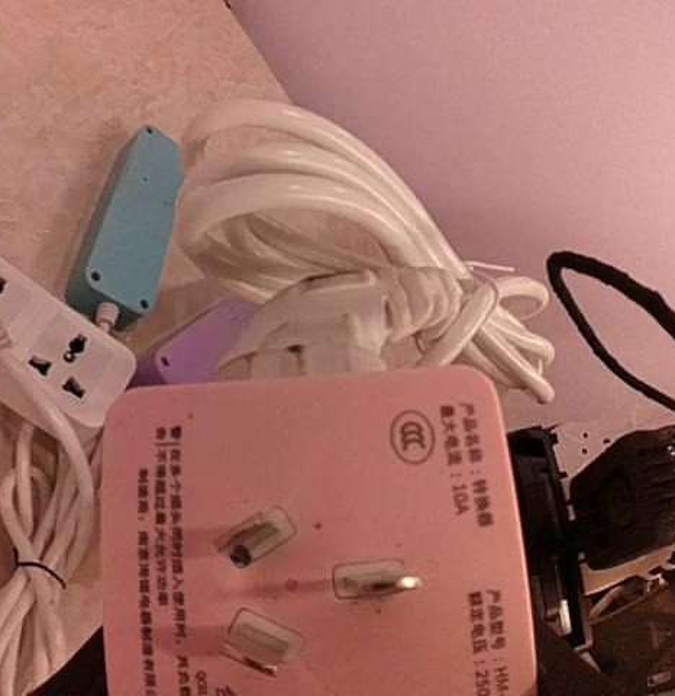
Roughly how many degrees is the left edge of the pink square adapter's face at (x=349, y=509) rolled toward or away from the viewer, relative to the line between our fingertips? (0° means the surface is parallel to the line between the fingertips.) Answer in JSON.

{"direction": "none", "degrees": 0}

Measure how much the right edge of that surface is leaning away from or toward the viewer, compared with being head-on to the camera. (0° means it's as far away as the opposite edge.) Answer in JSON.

{"direction": "away", "degrees": 4}

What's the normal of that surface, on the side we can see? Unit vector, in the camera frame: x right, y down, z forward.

[0.04, -0.39, -0.92]

